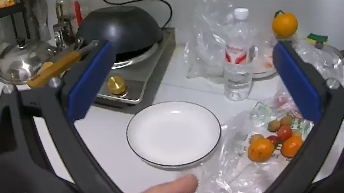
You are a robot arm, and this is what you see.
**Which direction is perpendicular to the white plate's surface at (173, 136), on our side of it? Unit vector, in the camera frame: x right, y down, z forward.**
(-0.09, -0.77, -0.64)

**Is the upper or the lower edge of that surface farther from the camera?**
The upper edge

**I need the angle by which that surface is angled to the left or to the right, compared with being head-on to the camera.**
7° to the left

